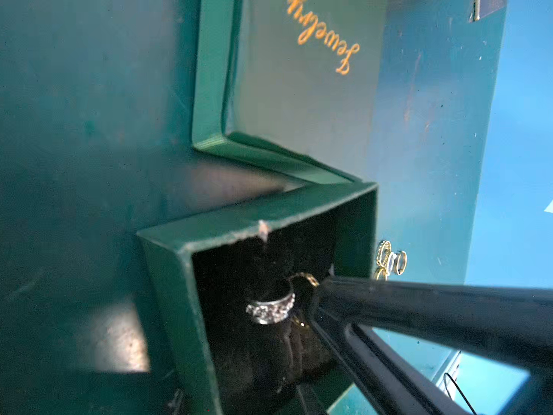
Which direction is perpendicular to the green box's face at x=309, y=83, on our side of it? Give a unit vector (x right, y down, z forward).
[0.75, 0.09, -0.66]
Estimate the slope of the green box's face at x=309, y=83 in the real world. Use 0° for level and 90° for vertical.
2°
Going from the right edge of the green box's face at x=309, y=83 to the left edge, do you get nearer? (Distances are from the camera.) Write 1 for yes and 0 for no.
1
